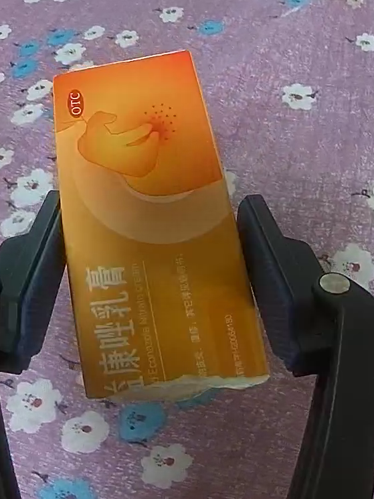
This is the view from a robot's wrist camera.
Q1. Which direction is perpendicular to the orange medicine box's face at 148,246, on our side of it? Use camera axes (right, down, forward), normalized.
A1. x=0.05, y=-0.22, z=-0.97

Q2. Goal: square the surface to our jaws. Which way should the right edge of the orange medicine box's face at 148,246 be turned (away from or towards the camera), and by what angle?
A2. turn it away from the camera by 2 deg

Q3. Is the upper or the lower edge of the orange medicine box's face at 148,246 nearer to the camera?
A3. lower

